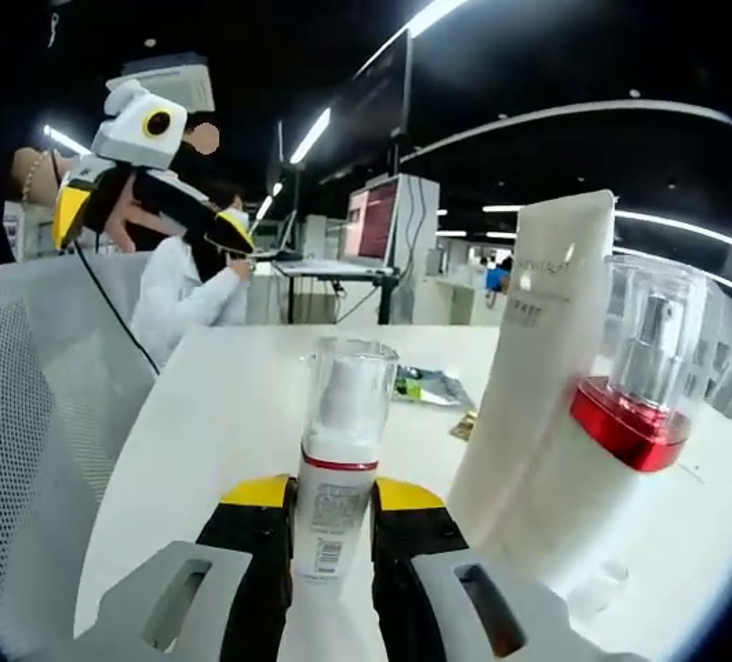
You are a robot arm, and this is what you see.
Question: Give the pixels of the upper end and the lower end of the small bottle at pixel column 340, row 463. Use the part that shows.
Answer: column 363, row 340 and column 313, row 583

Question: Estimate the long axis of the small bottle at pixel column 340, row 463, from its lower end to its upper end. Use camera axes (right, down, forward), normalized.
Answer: (0.17, -0.99, 0.03)

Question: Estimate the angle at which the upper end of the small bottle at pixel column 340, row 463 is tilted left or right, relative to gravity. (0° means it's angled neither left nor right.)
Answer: 5° right

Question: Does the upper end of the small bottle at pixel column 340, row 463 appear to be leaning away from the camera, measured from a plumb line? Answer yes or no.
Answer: yes

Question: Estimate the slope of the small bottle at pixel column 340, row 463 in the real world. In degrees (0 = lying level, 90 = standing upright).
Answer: 74°

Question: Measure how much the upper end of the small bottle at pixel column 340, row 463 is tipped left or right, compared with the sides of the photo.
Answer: 11° right

